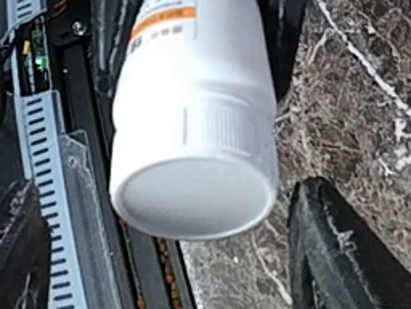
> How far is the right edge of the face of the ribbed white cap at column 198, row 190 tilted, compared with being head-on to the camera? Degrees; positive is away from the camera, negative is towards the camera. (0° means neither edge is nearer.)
4
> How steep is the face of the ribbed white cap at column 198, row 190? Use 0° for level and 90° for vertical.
66°
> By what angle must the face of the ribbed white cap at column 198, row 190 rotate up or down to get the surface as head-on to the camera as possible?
Turn it 53° up
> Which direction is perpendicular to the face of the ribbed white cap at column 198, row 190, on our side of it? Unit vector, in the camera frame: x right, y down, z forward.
[0.05, 0.76, -0.65]
